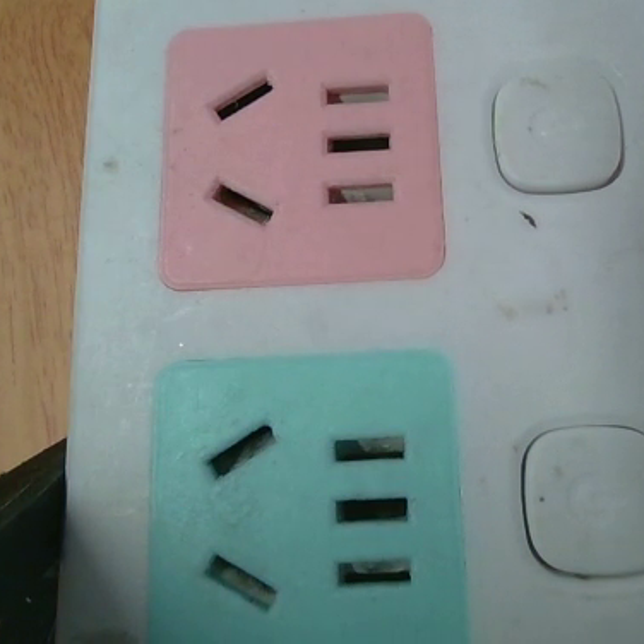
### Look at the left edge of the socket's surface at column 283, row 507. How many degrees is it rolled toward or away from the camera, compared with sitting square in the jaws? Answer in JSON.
{"direction": "away", "degrees": 3}

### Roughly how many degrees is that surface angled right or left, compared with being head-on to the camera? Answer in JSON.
{"direction": "left", "degrees": 13}

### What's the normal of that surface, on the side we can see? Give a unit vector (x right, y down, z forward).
(-0.18, -0.08, -0.98)

